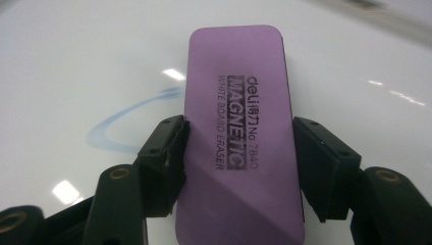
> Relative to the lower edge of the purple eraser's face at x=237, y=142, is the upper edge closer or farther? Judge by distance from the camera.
Farther.
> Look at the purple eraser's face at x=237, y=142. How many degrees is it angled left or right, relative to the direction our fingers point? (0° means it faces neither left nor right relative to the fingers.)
5° left.
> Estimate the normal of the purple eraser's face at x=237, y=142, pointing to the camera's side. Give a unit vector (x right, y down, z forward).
[-0.06, -0.32, -0.95]
